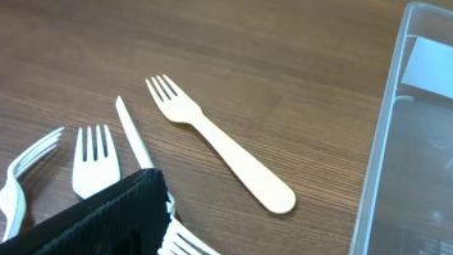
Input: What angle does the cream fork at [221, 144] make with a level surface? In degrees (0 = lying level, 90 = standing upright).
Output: 1°
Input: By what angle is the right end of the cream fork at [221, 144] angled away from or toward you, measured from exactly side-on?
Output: 34° toward
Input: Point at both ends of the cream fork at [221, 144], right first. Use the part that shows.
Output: [293, 207] and [148, 78]
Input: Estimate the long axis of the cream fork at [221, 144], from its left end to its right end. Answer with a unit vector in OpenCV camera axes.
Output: (0.62, 0.56, -0.55)
